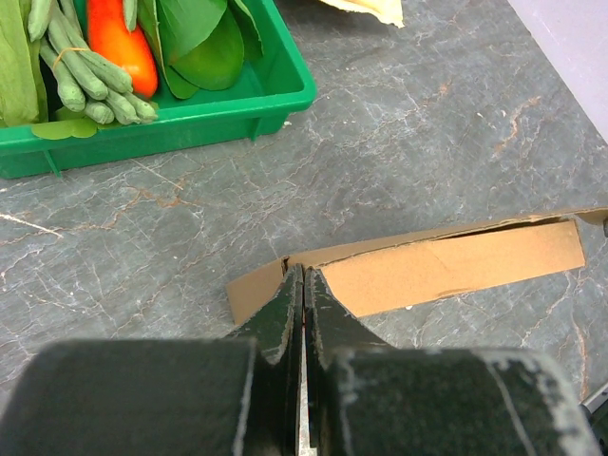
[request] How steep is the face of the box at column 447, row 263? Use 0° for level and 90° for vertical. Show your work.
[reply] Normal (right, down, forward): (0.36, -0.09, -0.93)
Up: (0.33, -0.38, -0.87)
Result: 17 deg
